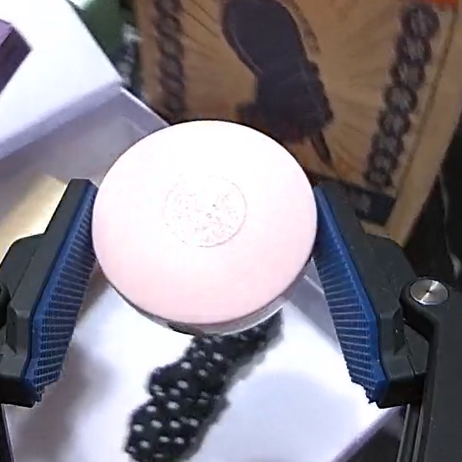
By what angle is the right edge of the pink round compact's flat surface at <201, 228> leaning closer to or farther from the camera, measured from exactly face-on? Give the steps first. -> Normal (right, down, forward): x=-0.05, y=-0.32, z=-0.94
Result: closer to the camera by 6 deg
